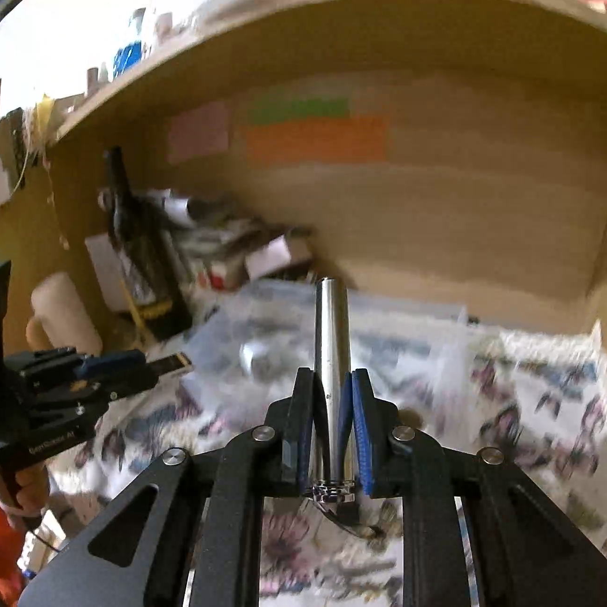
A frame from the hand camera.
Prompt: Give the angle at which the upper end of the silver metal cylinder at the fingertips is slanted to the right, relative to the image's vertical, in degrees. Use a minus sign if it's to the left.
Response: 1

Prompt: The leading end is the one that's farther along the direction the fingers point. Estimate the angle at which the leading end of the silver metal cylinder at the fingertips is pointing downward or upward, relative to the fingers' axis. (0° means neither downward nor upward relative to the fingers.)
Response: 37 degrees up.

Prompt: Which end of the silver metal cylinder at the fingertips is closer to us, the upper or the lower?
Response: Lower.

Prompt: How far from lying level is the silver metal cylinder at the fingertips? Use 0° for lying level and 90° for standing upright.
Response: 16 degrees.

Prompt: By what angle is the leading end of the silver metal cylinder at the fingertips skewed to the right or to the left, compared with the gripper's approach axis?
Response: 1 degree right.

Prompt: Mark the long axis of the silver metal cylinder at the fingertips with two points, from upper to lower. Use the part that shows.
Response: column 333, row 278 and column 331, row 502

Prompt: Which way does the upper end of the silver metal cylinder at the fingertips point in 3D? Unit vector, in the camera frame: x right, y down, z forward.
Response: (0.07, -0.77, 0.63)

